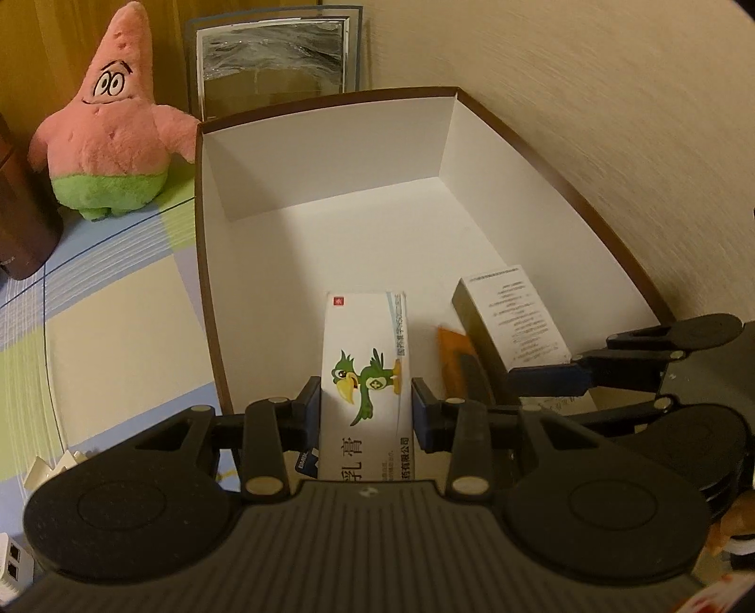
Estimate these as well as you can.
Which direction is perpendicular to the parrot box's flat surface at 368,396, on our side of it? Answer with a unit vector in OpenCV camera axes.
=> [0.02, -0.44, -0.90]
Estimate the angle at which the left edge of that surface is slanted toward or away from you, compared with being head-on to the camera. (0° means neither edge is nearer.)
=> 0°
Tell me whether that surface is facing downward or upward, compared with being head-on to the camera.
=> up
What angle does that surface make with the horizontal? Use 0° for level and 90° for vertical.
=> 6°
